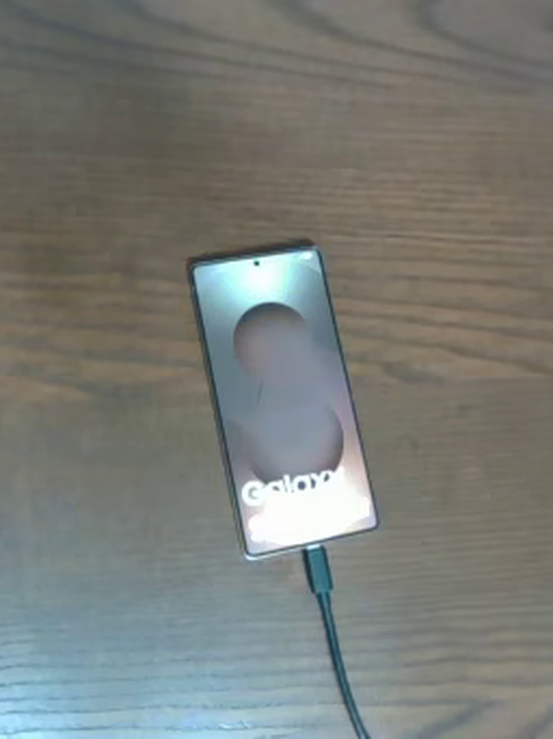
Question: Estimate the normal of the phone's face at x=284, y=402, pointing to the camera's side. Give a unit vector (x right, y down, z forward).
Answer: (0.22, -0.13, -0.97)

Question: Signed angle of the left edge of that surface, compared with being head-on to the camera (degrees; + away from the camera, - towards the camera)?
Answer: -14

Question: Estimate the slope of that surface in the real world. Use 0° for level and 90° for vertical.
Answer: 3 degrees

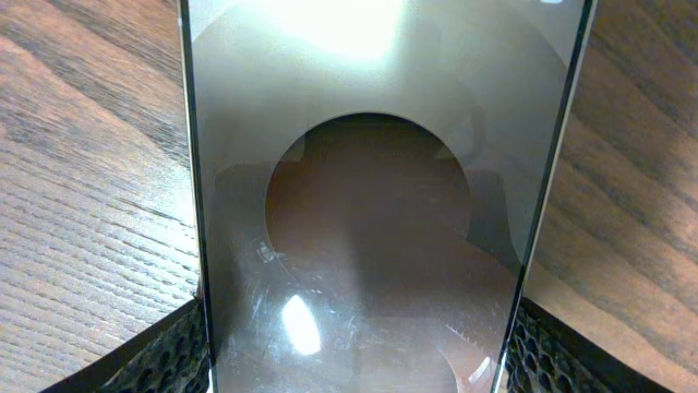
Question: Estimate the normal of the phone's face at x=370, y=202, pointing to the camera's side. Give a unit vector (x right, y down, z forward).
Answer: (0.01, 0.31, -0.95)

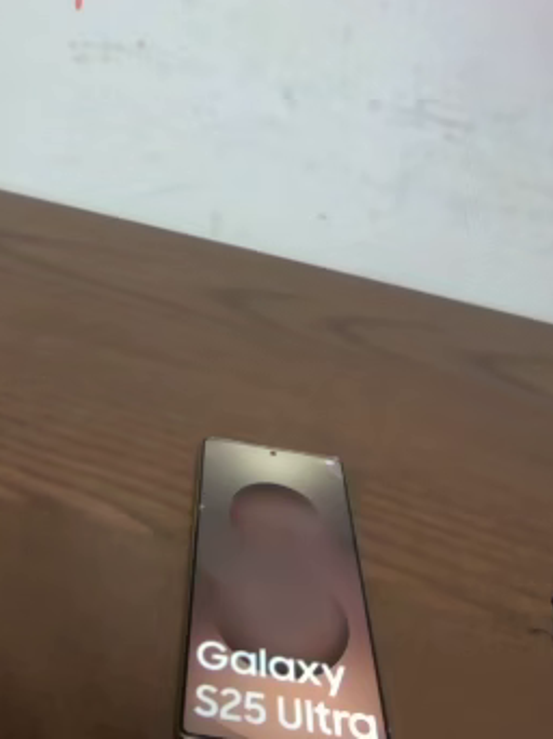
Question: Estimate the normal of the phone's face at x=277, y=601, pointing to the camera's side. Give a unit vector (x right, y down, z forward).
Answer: (0.23, -0.82, -0.53)

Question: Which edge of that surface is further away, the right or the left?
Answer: right

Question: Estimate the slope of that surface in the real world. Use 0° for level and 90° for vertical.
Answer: 1 degree

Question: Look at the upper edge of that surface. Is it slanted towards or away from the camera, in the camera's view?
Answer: away

